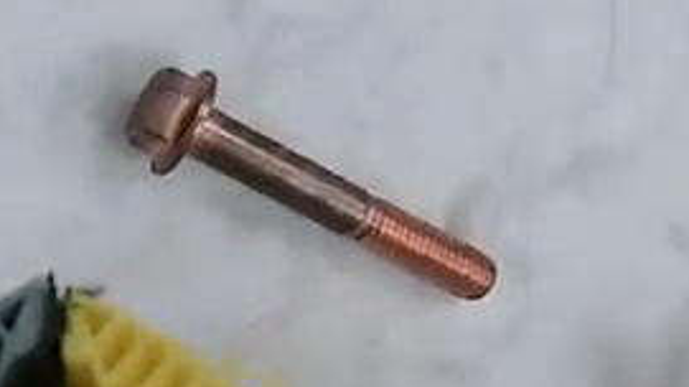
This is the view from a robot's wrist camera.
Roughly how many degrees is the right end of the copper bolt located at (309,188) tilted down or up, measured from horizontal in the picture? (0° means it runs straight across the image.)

down by 28 degrees

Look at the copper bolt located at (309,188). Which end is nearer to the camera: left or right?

the left end

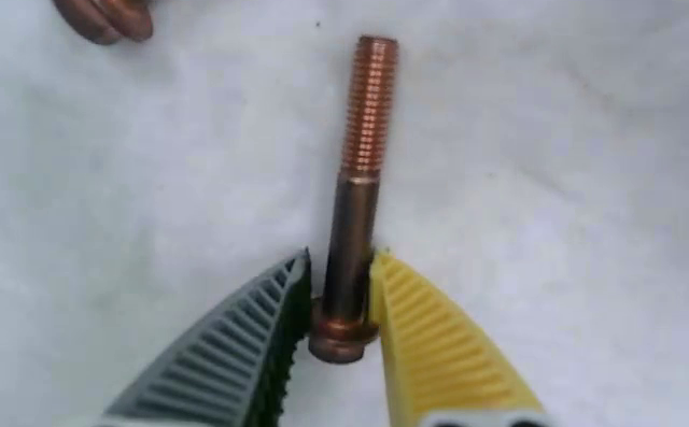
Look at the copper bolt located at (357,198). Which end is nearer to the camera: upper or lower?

the upper end

